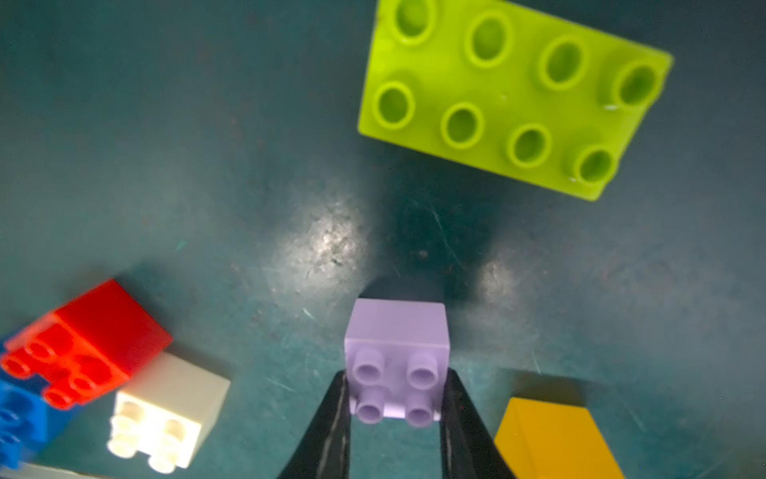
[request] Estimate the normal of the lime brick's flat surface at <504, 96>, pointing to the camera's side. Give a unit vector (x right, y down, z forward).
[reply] [-0.11, 0.38, -0.92]
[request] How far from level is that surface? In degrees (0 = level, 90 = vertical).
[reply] 2 degrees
